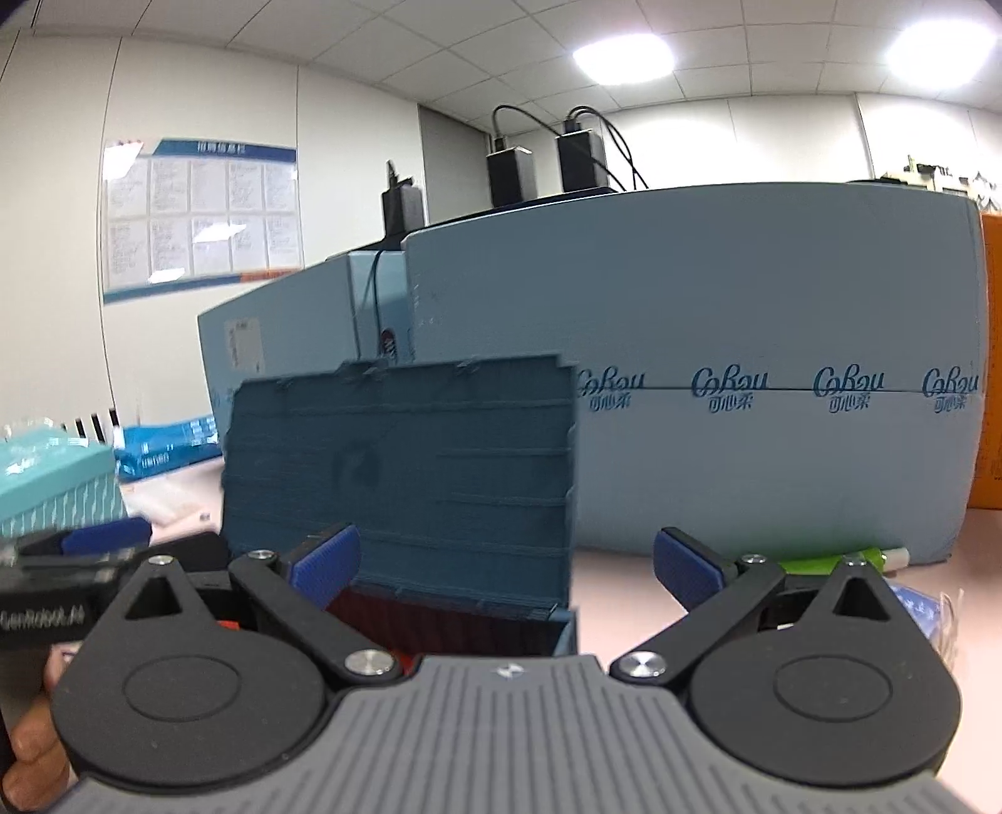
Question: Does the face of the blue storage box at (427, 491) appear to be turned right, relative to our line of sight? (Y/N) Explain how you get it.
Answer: Normal (right, down, forward): x=-0.40, y=-0.22, z=-0.89
Result: N

